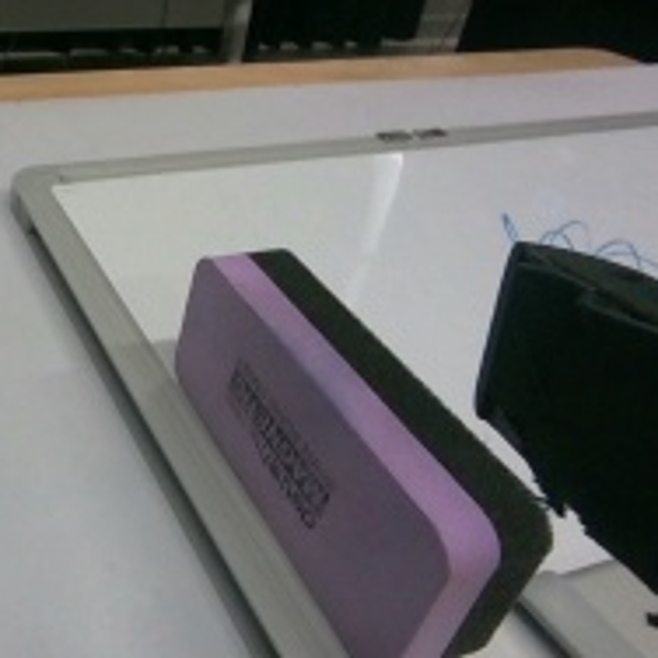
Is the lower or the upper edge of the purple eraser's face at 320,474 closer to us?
upper

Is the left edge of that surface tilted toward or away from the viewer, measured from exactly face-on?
away

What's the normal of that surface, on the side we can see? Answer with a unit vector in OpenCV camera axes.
(-0.79, 0.11, -0.60)

